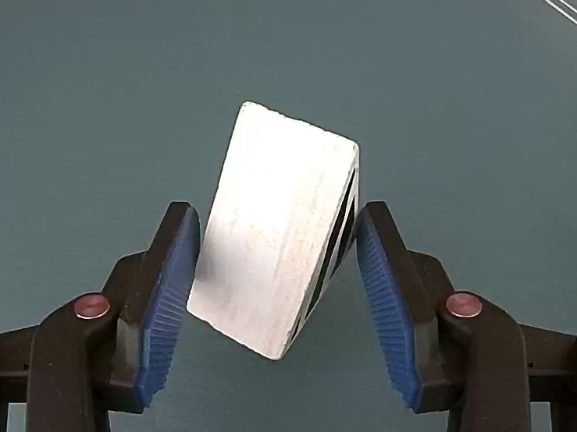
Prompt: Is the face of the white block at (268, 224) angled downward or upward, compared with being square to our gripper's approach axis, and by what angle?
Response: upward by 23°

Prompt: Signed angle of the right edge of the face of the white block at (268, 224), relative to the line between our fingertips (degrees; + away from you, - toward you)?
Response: -28

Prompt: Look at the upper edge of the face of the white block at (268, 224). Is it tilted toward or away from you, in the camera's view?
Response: toward me

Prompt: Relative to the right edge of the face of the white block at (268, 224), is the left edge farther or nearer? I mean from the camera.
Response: farther

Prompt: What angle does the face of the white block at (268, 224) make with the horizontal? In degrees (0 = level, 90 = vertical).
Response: 48°

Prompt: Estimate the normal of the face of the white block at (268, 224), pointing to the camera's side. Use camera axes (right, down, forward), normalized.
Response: (-0.45, 0.12, -0.89)

